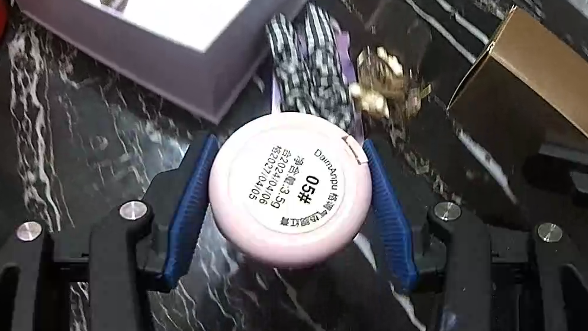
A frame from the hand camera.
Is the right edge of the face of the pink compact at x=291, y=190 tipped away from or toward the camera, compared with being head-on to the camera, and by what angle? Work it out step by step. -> Normal (right, down, forward): x=0.03, y=-0.31, z=-0.95
Result: 1° away
